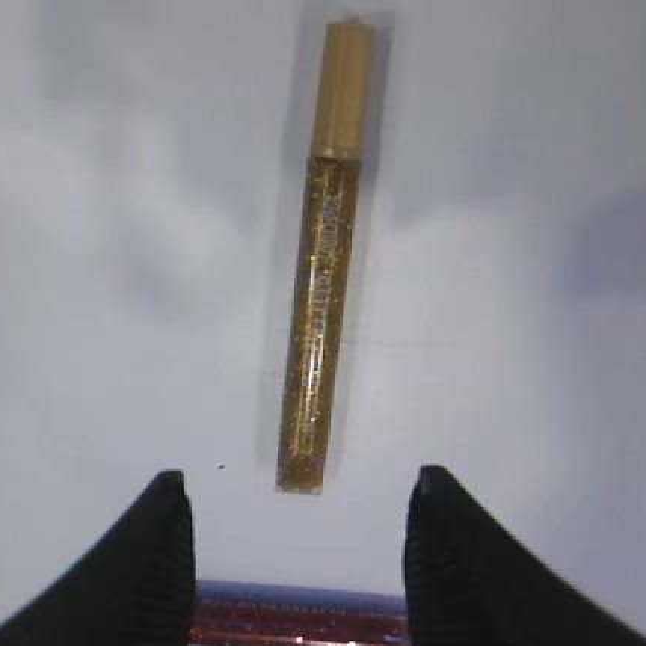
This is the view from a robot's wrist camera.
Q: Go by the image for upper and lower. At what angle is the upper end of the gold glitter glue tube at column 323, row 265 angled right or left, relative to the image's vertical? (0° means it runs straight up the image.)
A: 6 degrees right
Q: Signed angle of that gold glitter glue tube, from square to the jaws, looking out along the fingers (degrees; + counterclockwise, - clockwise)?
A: -6
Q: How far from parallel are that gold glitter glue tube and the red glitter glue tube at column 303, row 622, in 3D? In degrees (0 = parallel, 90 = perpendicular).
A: 87 degrees
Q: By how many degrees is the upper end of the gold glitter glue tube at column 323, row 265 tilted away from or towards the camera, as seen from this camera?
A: 11 degrees towards
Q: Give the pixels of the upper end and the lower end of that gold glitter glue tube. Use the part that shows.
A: column 350, row 21 and column 298, row 492
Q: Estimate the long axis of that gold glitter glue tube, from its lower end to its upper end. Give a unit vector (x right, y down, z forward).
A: [0.11, -0.96, -0.25]
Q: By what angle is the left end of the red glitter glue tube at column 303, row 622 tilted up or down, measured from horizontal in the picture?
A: 5 degrees up
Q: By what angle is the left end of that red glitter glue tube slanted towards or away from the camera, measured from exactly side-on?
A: 2 degrees away
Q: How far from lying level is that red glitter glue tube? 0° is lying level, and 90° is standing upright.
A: 0 degrees
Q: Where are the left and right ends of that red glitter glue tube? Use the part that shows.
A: column 194, row 612 and column 413, row 632
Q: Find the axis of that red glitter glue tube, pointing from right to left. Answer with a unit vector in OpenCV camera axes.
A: [-1.00, -0.07, 0.03]
